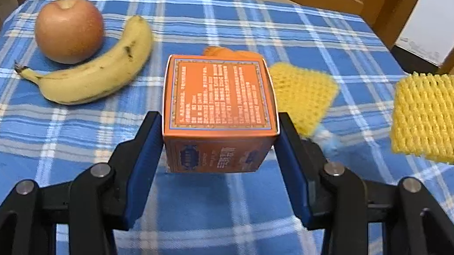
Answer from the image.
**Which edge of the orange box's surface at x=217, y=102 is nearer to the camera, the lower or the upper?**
Lower

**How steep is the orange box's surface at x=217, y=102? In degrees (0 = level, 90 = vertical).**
7 degrees

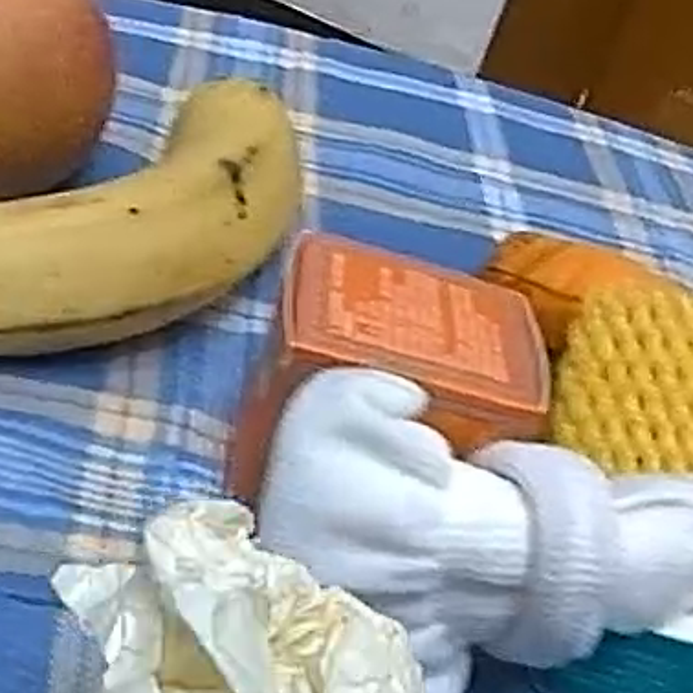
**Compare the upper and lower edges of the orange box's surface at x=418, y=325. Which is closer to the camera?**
Lower

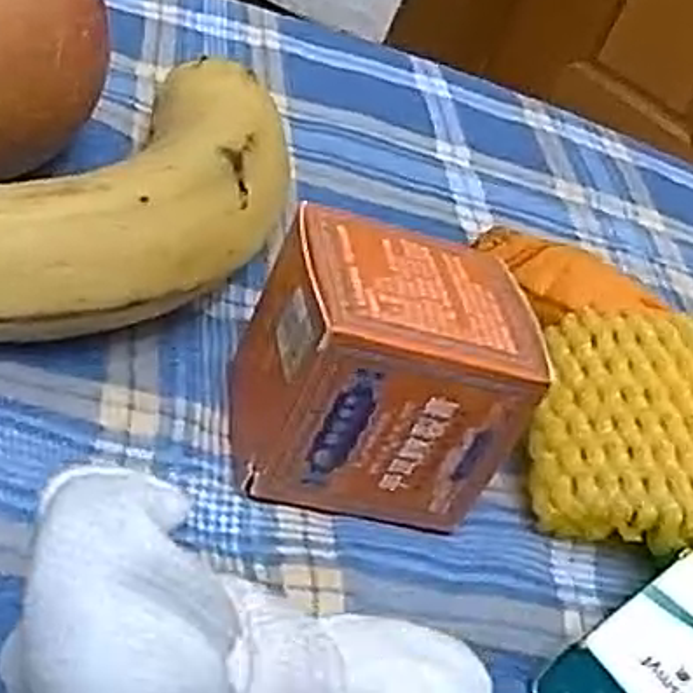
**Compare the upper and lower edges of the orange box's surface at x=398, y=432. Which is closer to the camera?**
Upper

